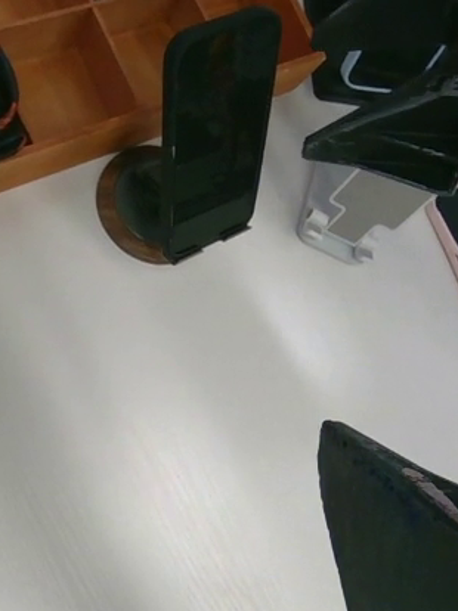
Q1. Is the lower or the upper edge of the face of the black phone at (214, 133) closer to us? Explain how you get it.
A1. Normal (right, down, forward): [0.61, 0.61, -0.50]
Result: Upper

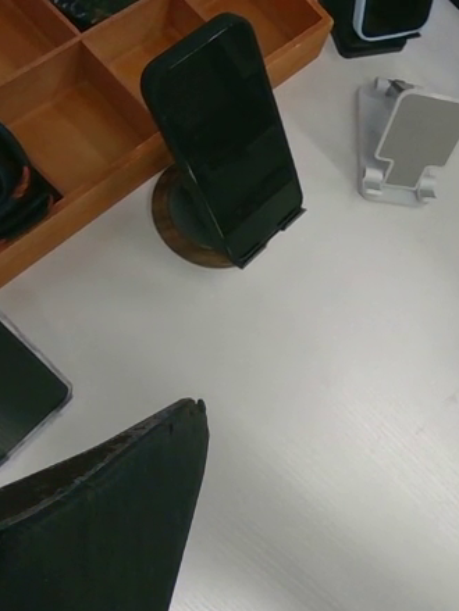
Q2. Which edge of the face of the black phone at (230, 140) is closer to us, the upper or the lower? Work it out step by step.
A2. Normal (right, down, forward): [0.63, 0.47, -0.62]
Result: Upper

